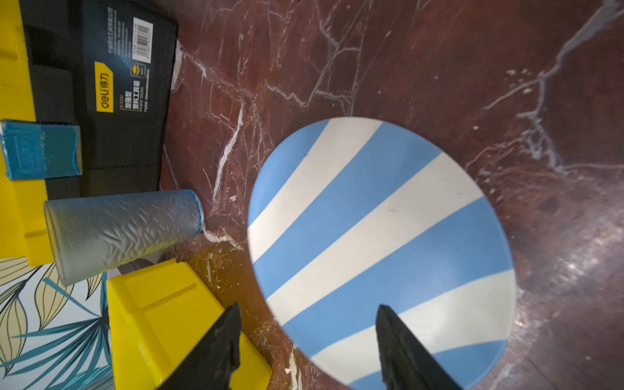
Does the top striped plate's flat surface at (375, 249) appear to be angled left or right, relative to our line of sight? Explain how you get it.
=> Normal (right, down, forward): (-0.58, 0.17, -0.80)
Result: left
